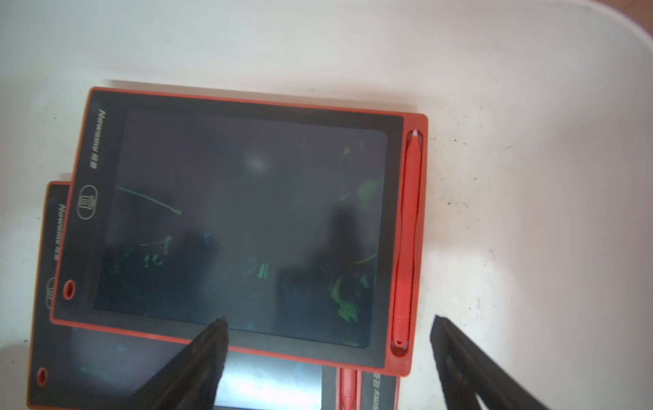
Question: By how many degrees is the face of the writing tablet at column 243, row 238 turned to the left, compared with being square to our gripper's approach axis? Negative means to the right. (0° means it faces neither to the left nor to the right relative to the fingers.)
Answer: 4

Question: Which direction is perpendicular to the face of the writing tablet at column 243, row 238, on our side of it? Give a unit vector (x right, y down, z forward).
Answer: (-0.06, -0.11, -0.99)

